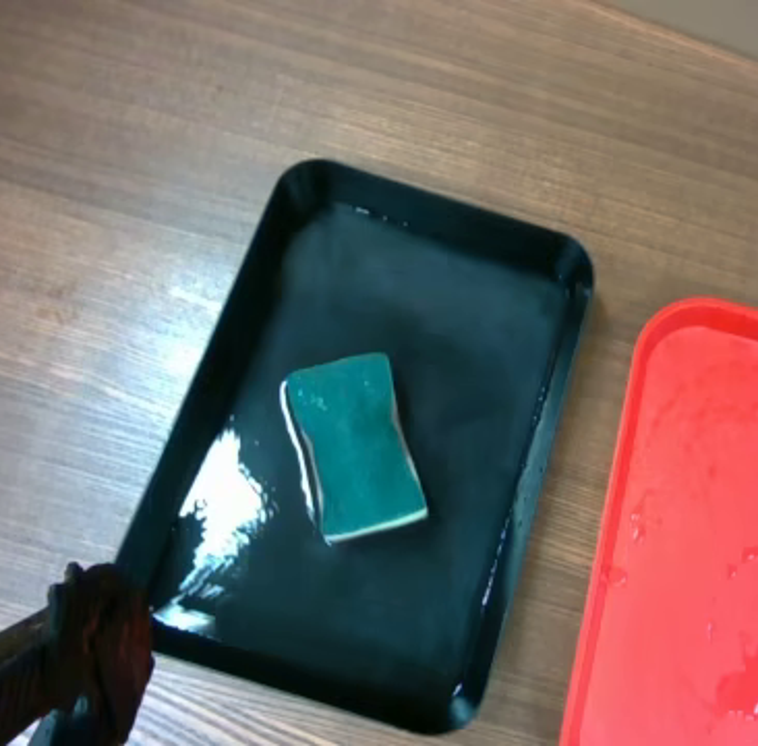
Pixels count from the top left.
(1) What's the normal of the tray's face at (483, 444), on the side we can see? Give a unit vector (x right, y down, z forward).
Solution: x=-0.06, y=-0.26, z=-0.97
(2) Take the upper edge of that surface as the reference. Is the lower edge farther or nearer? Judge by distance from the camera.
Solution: nearer
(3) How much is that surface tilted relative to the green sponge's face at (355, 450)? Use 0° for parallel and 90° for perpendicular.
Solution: 1°
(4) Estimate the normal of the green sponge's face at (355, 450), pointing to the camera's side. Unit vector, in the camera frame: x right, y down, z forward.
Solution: x=-0.06, y=-0.27, z=-0.96
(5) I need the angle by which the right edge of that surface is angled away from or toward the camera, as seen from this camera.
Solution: toward by 5°
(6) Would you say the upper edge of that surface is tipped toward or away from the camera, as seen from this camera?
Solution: away
